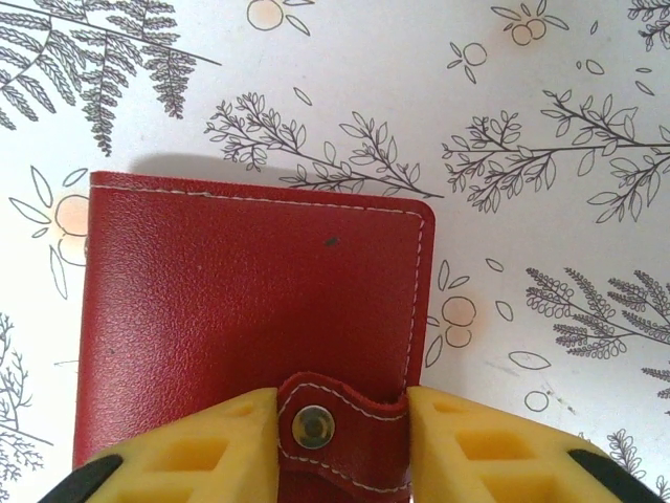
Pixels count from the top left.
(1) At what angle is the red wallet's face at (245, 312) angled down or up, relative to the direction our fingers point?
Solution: 20 degrees up.
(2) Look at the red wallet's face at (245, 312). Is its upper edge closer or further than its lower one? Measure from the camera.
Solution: Closer.
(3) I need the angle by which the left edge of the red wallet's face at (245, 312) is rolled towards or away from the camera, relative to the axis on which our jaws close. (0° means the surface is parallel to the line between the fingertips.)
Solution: 4 degrees towards the camera.
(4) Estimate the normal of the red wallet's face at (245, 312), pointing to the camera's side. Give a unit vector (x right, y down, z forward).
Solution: [0.07, 0.08, -0.99]
